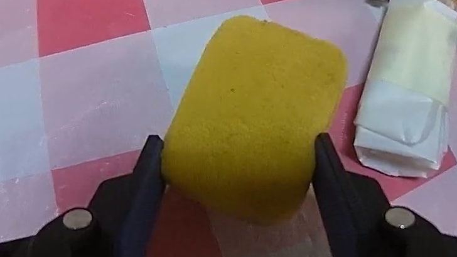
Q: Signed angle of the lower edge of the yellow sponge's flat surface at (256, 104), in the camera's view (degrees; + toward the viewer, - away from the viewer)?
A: 26
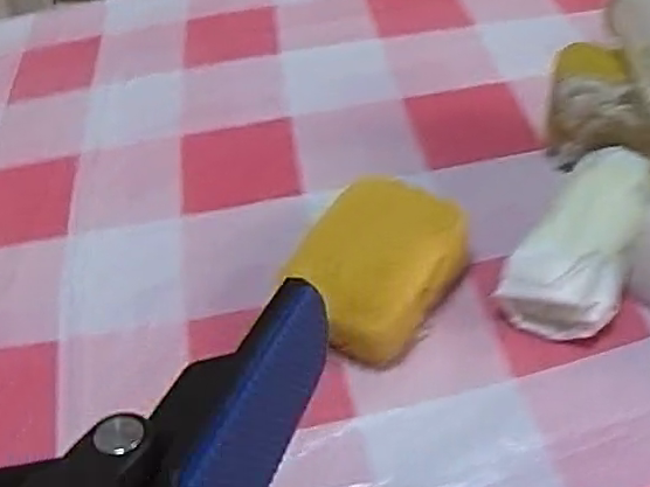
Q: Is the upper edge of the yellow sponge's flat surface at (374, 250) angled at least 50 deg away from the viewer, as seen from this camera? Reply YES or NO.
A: NO
